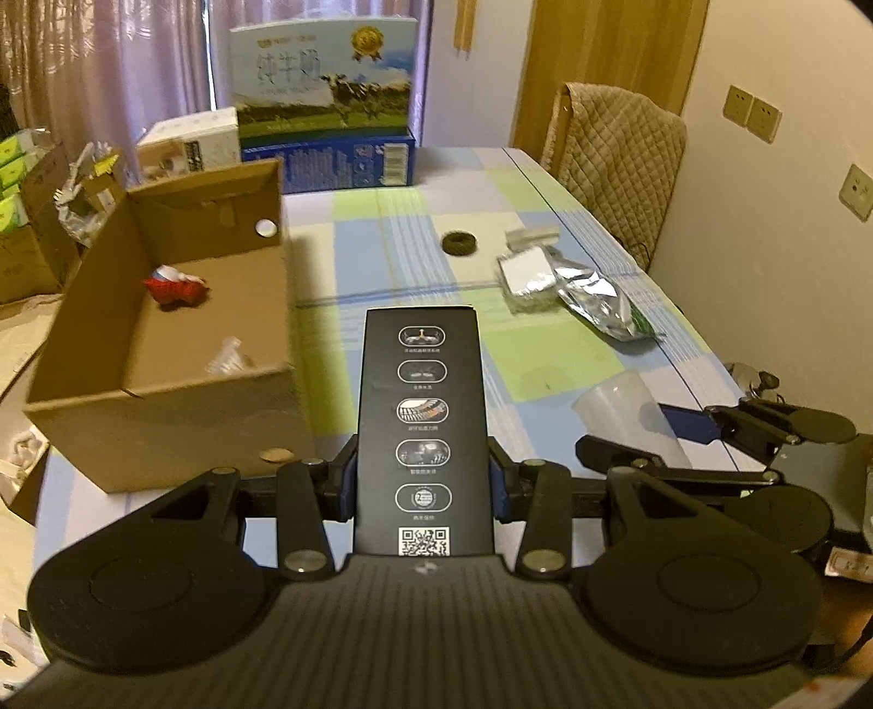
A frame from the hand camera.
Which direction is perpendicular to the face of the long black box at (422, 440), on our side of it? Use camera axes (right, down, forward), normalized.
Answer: [0.06, -0.52, -0.85]
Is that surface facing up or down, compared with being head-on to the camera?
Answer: Up.
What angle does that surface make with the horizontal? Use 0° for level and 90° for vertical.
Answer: 10 degrees.
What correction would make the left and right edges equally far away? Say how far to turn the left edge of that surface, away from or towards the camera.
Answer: Turn it away from the camera by 2 degrees.
